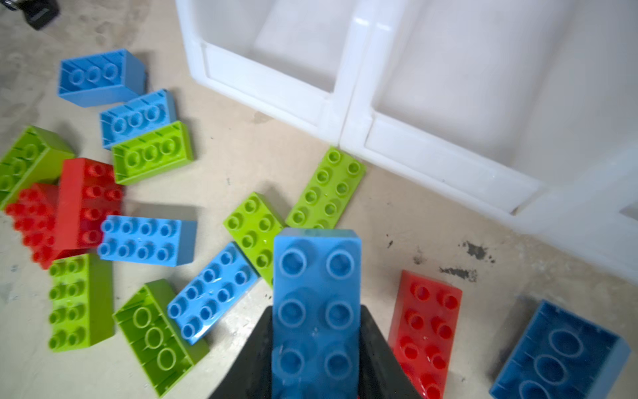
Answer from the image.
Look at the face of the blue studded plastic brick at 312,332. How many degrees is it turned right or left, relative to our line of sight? 0°.
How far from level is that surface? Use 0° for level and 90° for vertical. 9°.
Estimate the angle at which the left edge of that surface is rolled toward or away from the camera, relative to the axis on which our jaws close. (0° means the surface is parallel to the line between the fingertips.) 0°.
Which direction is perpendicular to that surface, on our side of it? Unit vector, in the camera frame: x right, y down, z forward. [0.02, -0.06, -1.00]
